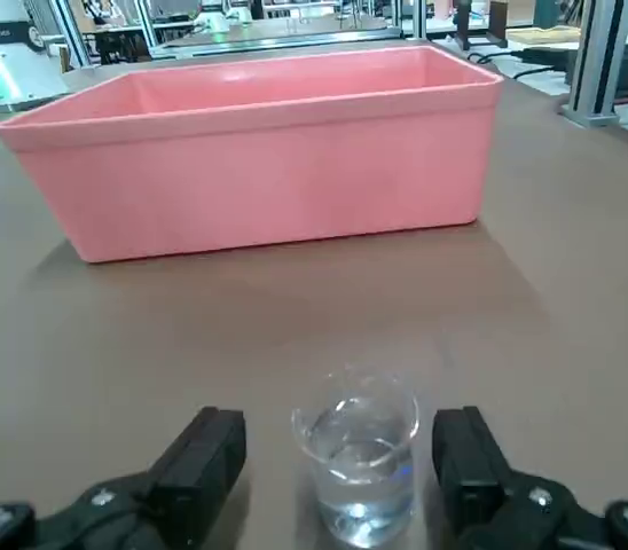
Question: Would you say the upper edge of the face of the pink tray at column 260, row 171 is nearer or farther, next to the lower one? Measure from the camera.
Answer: nearer

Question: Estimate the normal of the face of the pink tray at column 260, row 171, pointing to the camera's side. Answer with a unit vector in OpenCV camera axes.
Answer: [0.01, 0.61, -0.79]

